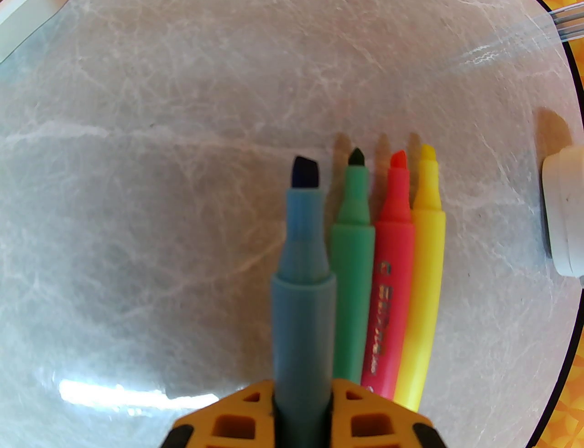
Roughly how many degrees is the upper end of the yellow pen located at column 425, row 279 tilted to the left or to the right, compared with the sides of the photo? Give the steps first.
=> Ends: upper column 427, row 145; lower column 405, row 410
Result: right by 5°
